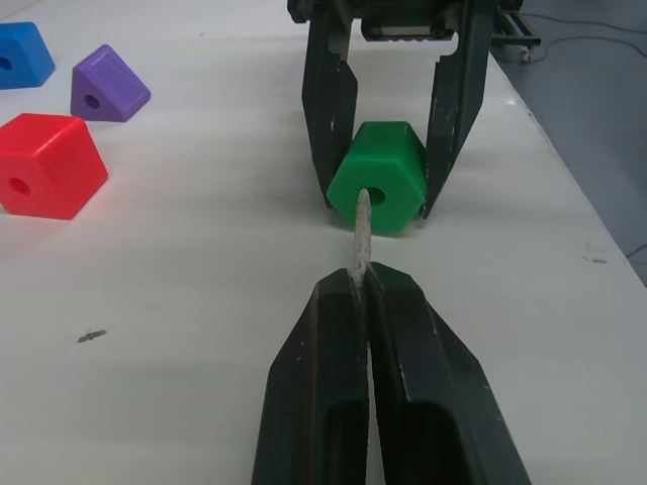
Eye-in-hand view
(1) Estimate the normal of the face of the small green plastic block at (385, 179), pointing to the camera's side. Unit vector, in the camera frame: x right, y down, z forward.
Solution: (-0.28, 0.62, -0.74)
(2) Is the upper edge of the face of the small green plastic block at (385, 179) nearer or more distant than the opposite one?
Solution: nearer
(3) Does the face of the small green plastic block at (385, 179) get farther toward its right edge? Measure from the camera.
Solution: no
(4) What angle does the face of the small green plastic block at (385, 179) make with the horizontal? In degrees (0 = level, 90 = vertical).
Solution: 84 degrees
